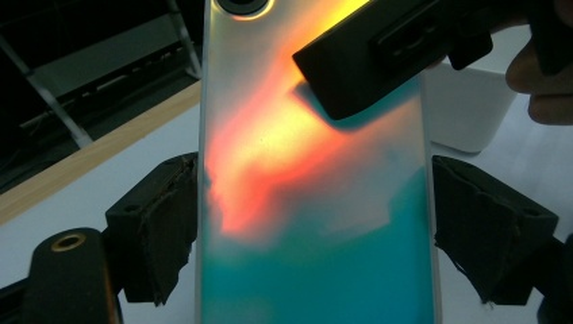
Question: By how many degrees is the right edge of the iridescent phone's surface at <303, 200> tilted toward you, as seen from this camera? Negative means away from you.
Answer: -5

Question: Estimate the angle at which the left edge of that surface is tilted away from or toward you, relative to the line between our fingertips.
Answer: Toward by 2 degrees

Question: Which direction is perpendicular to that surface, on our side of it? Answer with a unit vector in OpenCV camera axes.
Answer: x=0.03, y=-0.09, z=-1.00

